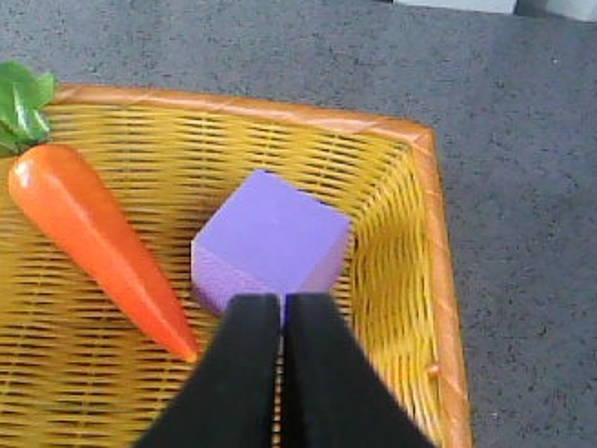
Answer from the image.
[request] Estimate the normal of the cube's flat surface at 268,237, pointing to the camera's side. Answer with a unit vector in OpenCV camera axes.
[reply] x=0.09, y=-0.55, z=-0.83
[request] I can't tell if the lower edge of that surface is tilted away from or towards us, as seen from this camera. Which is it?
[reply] Towards
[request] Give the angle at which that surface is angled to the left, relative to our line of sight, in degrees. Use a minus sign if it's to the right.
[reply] -4
